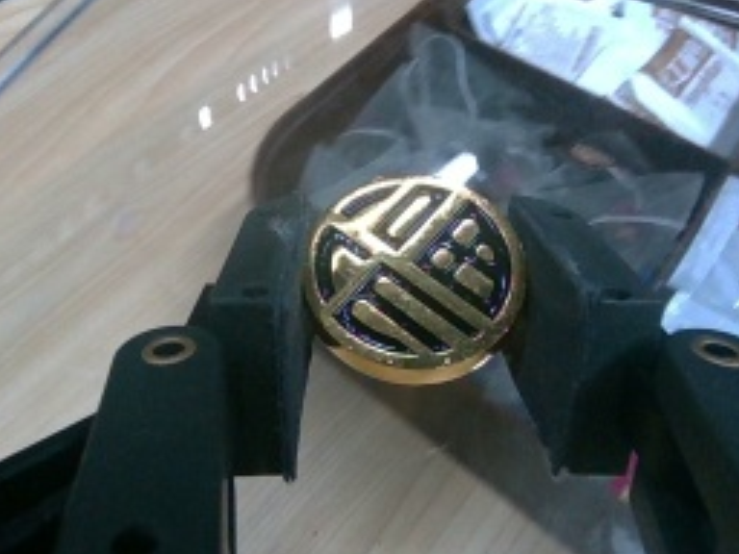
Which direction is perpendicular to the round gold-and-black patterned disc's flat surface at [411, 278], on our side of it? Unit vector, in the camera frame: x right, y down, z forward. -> [-0.03, -0.27, -0.96]
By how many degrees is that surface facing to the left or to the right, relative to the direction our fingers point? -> 4° left
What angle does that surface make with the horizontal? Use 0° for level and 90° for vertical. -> 14°
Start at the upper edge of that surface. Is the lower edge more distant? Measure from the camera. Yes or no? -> No
